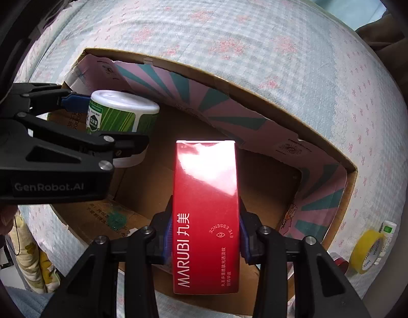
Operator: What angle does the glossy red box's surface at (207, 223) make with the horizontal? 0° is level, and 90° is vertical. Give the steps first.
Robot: Normal (right, down, forward): (-0.01, -0.35, -0.94)
Up: (-0.07, -0.06, -1.00)
Result: 17 degrees
